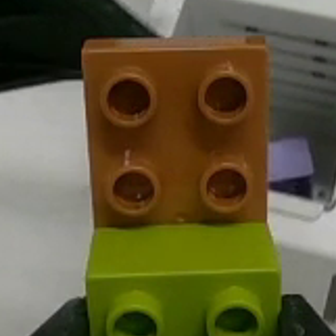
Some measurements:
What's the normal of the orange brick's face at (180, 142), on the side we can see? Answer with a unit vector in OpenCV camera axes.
(0.00, 0.24, -0.97)
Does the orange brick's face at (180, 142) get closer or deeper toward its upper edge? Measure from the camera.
closer
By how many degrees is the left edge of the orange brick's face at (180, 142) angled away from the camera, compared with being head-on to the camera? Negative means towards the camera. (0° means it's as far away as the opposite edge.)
-1
